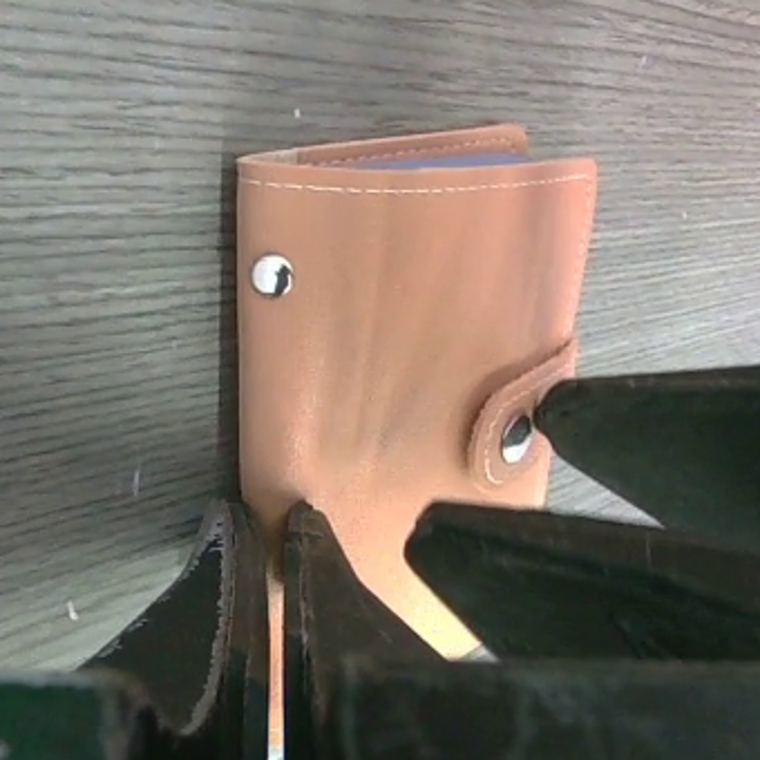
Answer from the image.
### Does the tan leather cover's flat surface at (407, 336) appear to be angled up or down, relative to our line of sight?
Down.

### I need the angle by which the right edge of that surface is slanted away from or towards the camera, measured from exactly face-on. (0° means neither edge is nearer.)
42 degrees away.

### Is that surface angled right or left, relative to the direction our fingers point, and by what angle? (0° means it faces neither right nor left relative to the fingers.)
36 degrees right.

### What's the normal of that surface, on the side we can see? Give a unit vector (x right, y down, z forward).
(0.63, 0.28, -0.73)

